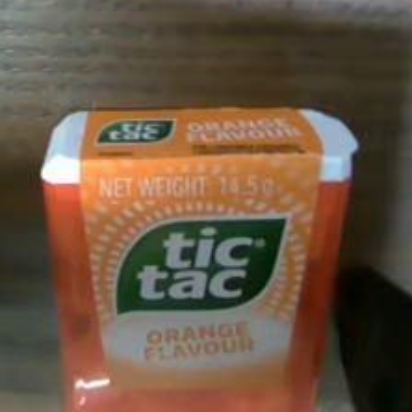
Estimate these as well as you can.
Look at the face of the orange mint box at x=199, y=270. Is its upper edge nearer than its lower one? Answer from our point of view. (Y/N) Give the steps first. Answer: Normal (right, down, forward): x=0.13, y=0.54, z=-0.83
Result: Y
